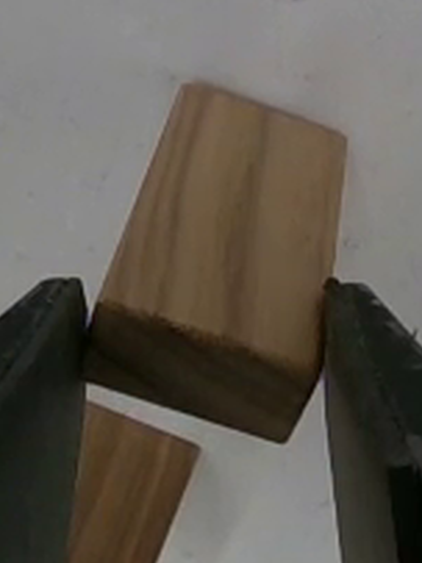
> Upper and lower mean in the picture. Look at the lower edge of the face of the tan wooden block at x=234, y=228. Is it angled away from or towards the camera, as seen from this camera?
towards the camera
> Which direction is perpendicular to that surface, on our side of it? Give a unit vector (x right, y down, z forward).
[0.22, -0.70, -0.68]
